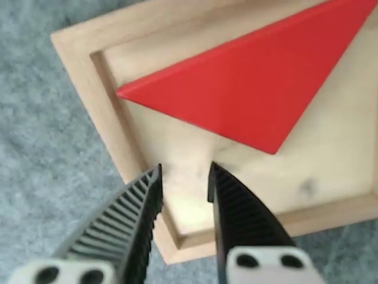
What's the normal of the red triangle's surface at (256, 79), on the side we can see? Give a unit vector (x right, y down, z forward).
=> x=0.02, y=0.50, z=-0.87
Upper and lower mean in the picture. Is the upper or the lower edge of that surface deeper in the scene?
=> Lower.
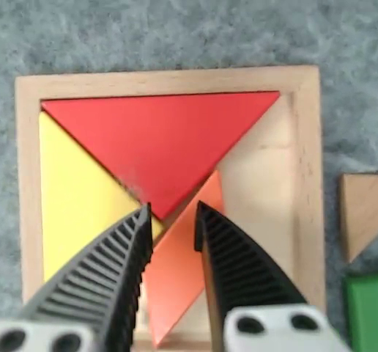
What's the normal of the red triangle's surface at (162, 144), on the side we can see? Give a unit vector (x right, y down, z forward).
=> x=-0.03, y=-0.04, z=-1.00
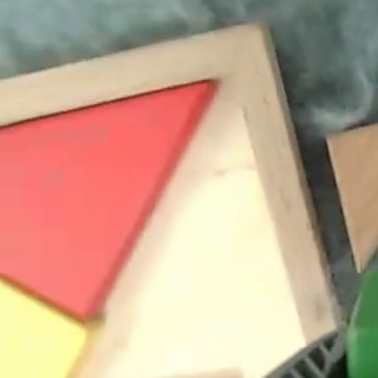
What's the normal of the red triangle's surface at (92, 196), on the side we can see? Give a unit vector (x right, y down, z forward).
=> x=-0.34, y=0.13, z=-0.93
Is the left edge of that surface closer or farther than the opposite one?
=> Farther.
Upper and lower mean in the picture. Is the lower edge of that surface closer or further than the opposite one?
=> Further.
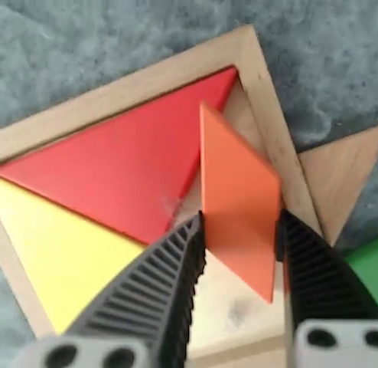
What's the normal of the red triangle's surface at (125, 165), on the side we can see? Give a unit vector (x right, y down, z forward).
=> x=-0.22, y=0.17, z=-0.96
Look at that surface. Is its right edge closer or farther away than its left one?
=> Closer.
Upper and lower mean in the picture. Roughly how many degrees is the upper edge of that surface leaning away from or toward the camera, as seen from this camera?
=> Toward by 7°.
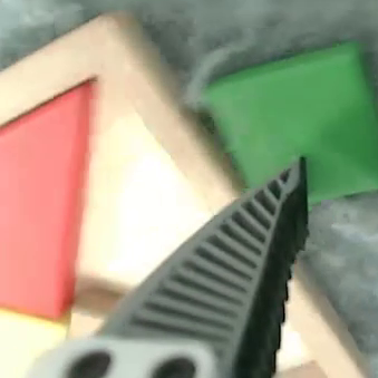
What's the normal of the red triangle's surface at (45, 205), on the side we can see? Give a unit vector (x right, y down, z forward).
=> x=-0.30, y=0.49, z=-0.82
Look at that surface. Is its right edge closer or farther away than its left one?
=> Closer.
